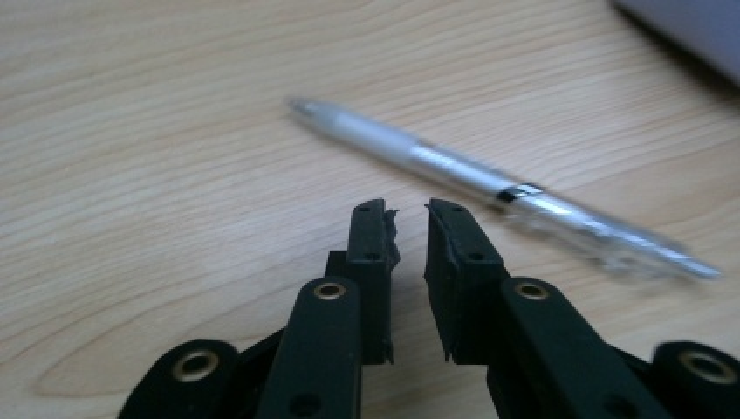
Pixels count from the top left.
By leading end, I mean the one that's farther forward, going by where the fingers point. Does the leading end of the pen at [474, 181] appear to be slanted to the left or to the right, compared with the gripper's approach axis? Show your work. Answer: Ends: left [288, 99]; right [711, 285]
Axis, right to left (right, down, forward): x=-0.89, y=-0.42, z=0.18
Fingers: x=0.00, y=-0.30, z=0.95
Result: Left.
